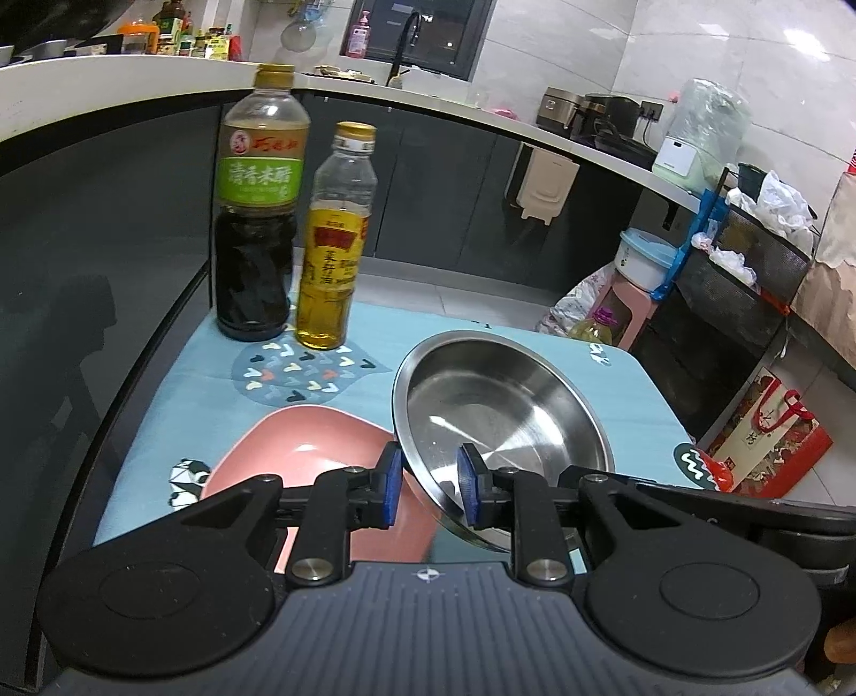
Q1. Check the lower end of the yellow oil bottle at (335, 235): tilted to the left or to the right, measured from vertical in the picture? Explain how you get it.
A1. Ends: lower (318, 349); upper (358, 122)
Result: To the left

